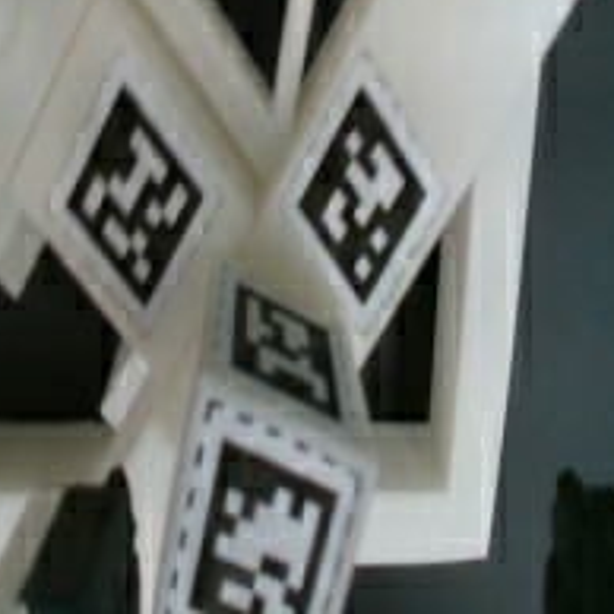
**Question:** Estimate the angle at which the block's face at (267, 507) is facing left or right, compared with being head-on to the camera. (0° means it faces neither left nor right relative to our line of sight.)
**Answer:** right by 1°

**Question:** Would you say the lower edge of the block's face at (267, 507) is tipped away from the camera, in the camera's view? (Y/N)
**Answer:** Y

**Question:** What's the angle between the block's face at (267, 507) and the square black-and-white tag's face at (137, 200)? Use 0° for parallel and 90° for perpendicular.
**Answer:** 1°

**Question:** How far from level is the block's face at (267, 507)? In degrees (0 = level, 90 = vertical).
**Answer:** 2°

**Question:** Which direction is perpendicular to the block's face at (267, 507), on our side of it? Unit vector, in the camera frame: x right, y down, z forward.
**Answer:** x=0.08, y=0.41, z=-0.91

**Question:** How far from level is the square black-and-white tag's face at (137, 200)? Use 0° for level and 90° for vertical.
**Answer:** 1°

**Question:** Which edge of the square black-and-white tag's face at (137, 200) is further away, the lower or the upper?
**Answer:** lower

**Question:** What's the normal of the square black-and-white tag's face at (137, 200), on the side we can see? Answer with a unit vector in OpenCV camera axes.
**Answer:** x=0.08, y=0.39, z=-0.92

